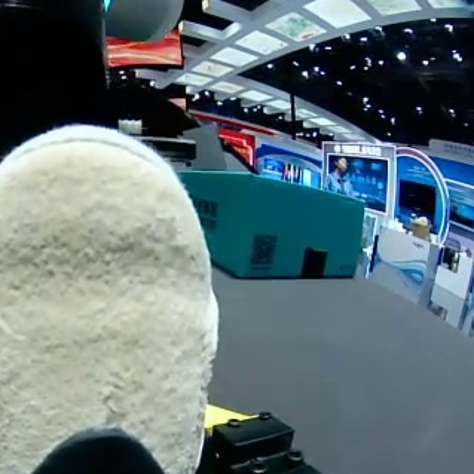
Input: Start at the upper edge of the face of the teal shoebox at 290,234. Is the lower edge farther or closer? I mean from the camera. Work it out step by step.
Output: Normal (right, down, forward): (0.55, 0.19, -0.81)
Result: Farther
